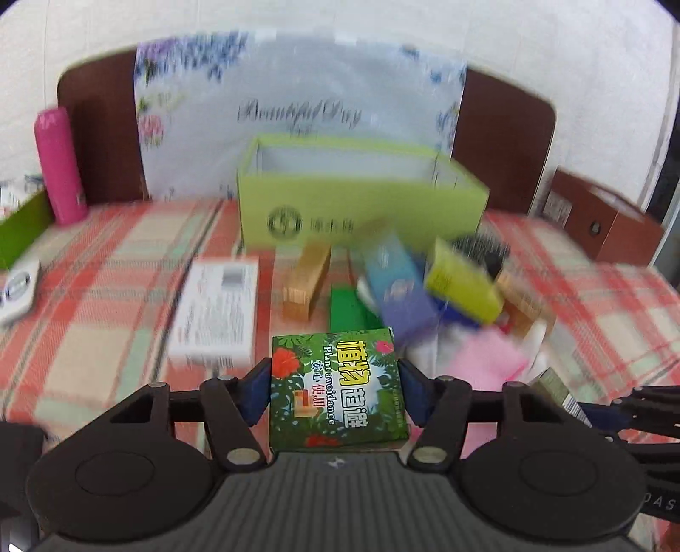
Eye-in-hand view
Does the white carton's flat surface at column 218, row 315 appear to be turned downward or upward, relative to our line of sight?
Up
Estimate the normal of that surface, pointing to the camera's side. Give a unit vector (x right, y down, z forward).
(0.12, -0.75, -0.65)
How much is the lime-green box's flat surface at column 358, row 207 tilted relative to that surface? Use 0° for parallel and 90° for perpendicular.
89 deg
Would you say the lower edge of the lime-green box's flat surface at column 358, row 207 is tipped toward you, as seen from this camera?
No
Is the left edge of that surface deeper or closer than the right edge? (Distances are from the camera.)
Closer
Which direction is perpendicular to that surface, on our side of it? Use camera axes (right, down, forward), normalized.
(0.12, 0.65, -0.75)
